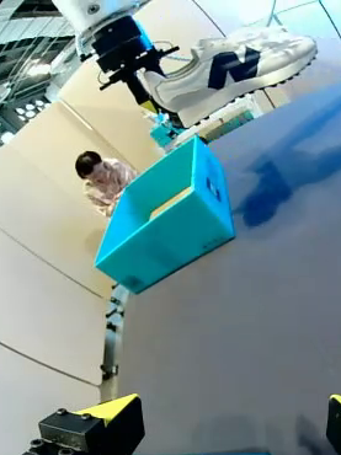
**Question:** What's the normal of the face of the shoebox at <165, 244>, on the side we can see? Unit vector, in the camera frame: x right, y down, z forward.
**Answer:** (-0.03, 0.62, -0.78)

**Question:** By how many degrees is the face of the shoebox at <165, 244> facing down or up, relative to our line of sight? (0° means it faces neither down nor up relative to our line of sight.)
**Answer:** 42 degrees down.

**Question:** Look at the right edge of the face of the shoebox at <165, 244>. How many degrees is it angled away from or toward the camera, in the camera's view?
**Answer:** 3 degrees toward the camera.

